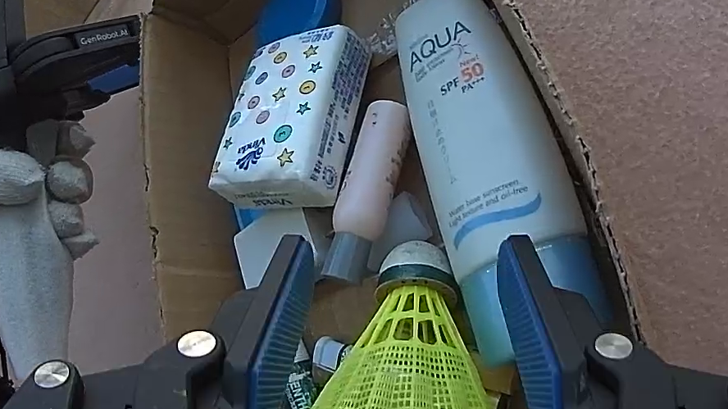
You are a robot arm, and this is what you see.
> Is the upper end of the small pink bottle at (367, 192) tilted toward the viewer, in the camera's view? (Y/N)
N
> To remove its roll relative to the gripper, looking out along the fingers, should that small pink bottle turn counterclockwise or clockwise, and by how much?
Turn it 19 deg CCW
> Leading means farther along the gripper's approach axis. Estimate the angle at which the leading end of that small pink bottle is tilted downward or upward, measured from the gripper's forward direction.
51 deg up
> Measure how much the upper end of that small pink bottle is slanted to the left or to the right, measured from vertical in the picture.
17 deg right
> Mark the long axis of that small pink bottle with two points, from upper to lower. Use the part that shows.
(394, 102) and (340, 282)
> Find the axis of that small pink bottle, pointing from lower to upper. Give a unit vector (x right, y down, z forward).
[0.28, -0.93, 0.23]
